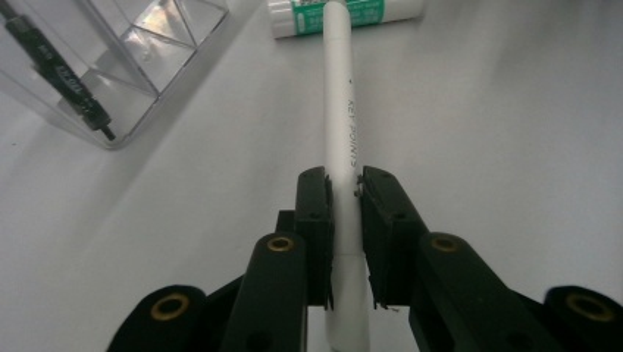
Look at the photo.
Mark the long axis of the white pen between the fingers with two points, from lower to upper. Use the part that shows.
(352, 351) and (333, 0)

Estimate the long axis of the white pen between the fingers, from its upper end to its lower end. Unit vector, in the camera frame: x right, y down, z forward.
x=0.02, y=0.95, z=-0.30

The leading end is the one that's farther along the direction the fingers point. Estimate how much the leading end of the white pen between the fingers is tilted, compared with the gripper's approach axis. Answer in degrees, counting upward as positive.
54

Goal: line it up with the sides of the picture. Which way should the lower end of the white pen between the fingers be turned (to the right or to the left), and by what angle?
Turn it to the left by 3 degrees

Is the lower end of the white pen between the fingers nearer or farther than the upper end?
Nearer

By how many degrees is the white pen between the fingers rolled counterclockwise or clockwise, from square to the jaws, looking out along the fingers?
Counterclockwise by 2 degrees

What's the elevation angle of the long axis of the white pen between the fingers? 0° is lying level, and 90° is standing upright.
6 degrees

